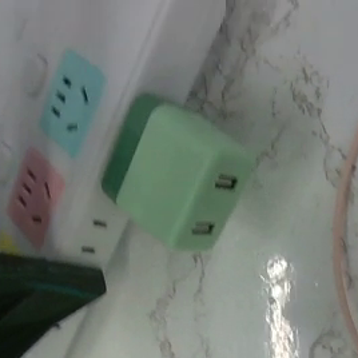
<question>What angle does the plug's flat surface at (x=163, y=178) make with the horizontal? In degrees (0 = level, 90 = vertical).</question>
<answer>9°</answer>
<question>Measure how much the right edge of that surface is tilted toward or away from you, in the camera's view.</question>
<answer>Toward me by 41°</answer>
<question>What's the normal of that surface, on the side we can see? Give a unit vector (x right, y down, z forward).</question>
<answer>x=-0.63, y=-0.12, z=-0.77</answer>
